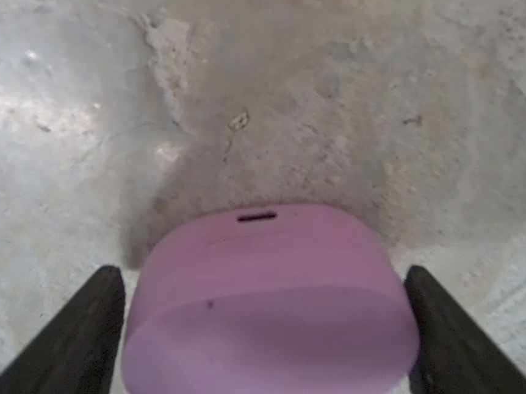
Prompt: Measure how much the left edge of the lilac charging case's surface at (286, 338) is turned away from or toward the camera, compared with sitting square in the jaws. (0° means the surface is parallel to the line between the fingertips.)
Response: 2 deg toward

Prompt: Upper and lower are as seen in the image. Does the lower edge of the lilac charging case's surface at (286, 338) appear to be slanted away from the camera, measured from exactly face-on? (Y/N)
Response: Y

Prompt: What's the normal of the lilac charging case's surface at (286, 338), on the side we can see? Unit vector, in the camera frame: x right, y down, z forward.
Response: [0.07, 0.51, -0.86]

